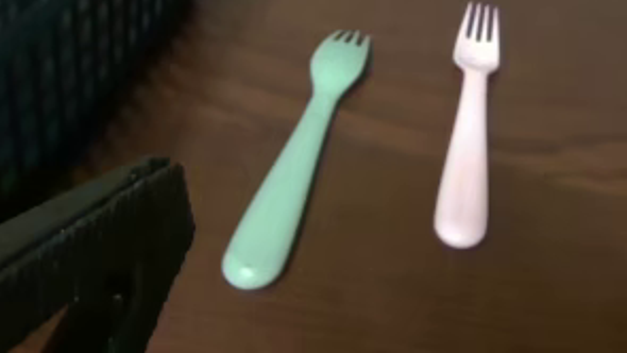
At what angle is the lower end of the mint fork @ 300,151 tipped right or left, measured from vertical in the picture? left by 23 deg
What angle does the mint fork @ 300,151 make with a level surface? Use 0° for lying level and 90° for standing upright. 1 deg
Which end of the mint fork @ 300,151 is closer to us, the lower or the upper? lower
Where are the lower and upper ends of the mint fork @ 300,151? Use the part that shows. 242,289 and 352,29
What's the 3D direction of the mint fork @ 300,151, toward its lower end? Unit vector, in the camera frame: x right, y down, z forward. [-0.27, 0.74, -0.62]
